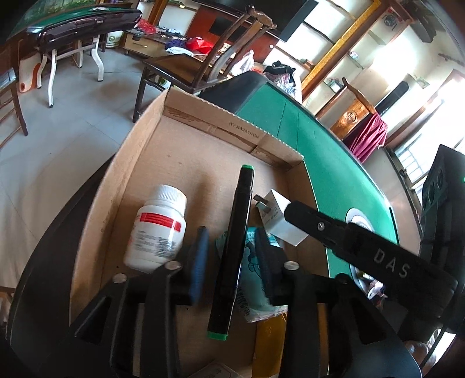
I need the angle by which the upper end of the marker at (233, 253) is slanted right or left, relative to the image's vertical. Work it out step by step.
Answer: Ends: upper (248, 164); lower (215, 339)
Result: Right by 11 deg
